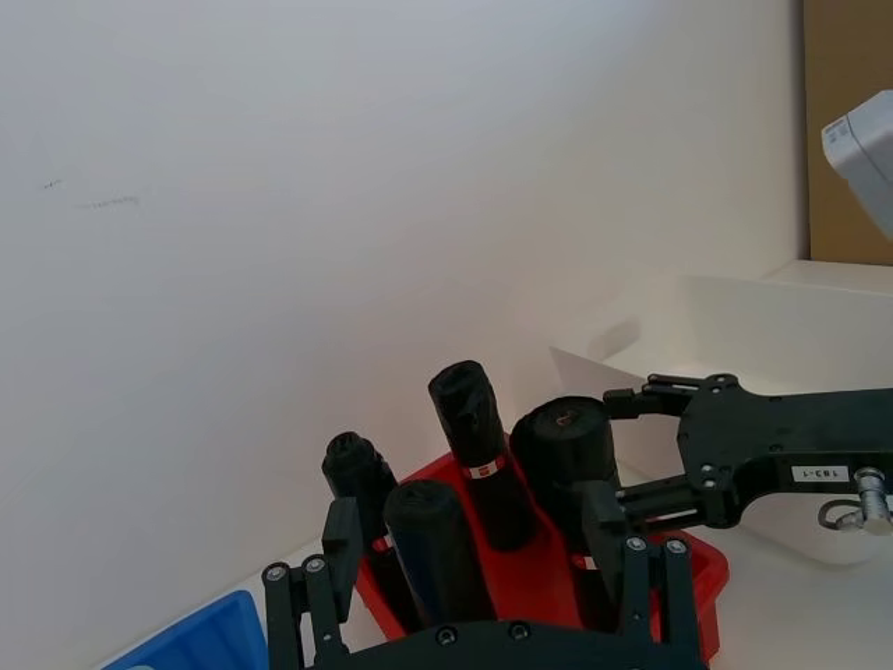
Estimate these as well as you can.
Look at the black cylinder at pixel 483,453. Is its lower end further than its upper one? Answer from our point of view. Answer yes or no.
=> Yes.
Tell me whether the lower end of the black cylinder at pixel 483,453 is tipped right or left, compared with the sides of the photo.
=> Right.
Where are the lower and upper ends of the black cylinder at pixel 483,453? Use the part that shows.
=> 516,548 and 452,364
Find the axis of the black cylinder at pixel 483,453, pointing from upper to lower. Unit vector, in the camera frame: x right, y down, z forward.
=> [0.30, 0.88, 0.37]
